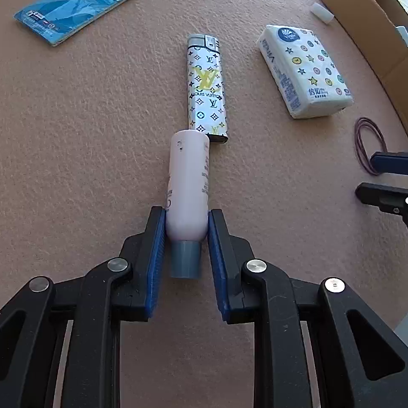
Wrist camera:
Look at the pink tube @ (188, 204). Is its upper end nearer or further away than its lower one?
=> Further away.
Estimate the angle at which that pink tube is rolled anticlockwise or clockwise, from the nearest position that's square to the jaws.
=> 4 degrees clockwise.
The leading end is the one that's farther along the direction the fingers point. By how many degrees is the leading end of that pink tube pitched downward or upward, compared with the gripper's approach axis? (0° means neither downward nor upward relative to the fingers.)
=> 47 degrees up.
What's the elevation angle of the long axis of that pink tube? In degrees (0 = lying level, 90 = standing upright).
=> 3 degrees.
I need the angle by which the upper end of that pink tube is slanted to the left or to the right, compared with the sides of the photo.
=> 3 degrees right.
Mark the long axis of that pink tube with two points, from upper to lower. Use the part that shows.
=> (191, 129) and (184, 278)
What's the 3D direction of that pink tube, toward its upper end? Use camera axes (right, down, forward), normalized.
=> [0.03, -0.97, 0.26]
